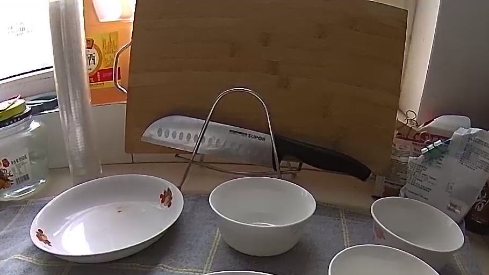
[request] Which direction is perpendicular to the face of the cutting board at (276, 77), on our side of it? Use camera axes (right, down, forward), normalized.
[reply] x=-0.07, y=0.00, z=-1.00
